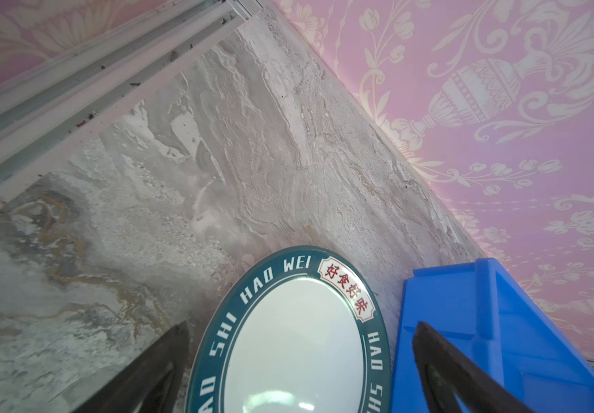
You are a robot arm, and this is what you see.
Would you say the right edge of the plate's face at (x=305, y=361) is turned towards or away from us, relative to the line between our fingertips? Away.
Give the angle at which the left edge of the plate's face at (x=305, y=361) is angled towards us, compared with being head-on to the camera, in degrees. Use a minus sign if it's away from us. 34
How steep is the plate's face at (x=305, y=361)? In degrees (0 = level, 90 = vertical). 1°.
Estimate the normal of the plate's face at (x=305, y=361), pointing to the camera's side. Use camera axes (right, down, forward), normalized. [0.53, -0.25, -0.81]
